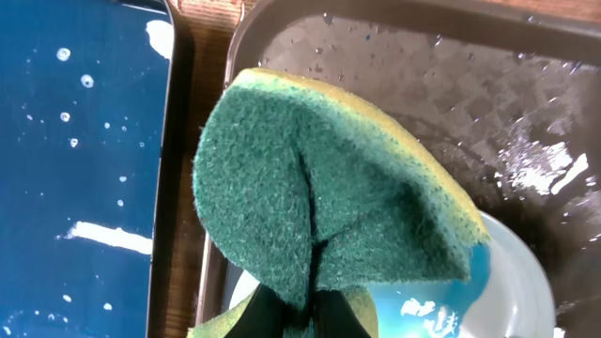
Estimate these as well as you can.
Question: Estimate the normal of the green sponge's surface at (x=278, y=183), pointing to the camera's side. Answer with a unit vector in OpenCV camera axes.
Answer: x=-0.09, y=0.13, z=-0.99

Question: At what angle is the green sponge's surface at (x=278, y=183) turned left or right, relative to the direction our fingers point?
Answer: left by 5°

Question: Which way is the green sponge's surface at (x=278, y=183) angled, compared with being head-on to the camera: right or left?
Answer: left

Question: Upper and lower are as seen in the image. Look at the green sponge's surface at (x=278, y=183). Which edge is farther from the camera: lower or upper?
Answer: lower

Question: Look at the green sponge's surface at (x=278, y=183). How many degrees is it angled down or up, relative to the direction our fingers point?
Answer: up by 19°

